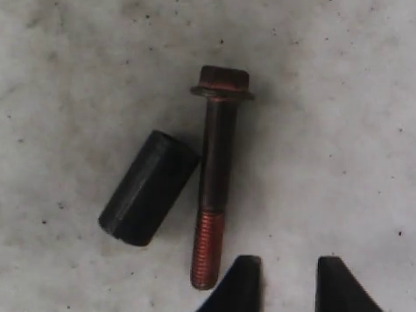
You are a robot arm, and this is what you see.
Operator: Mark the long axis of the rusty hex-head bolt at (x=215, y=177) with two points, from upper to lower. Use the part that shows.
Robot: (x=226, y=68) and (x=204, y=289)
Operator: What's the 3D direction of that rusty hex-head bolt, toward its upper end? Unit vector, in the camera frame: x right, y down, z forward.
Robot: x=0.09, y=-0.98, z=-0.18
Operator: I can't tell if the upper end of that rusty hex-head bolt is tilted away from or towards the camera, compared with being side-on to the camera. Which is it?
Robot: Towards the camera.
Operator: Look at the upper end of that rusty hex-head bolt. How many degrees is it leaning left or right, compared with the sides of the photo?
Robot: 6° right.
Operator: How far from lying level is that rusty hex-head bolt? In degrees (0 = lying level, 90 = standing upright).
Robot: 5°.
